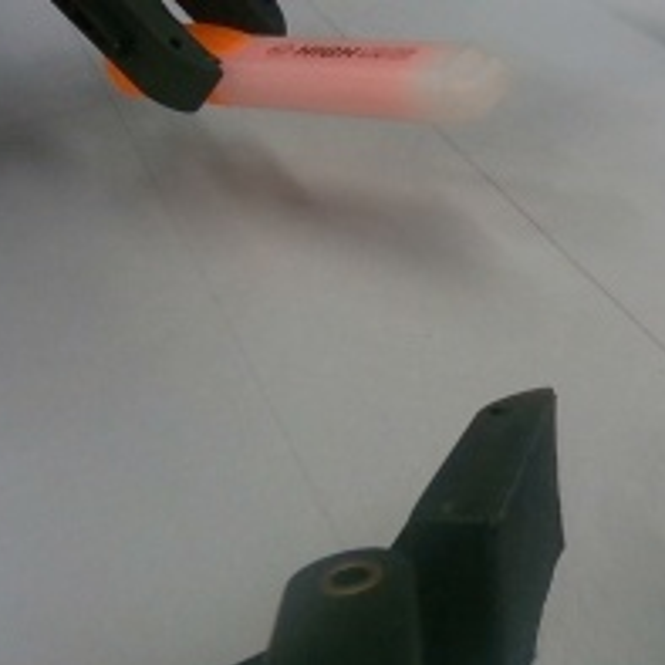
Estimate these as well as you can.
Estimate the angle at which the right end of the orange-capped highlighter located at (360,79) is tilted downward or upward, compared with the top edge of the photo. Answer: downward by 4 degrees
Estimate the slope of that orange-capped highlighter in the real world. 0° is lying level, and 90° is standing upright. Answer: 3 degrees
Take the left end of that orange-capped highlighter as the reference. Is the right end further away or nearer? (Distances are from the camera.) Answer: nearer
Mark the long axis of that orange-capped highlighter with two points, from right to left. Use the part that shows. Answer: (504,89) and (197,67)
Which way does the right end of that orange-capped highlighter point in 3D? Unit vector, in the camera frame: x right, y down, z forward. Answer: [0.80, 0.12, -0.59]
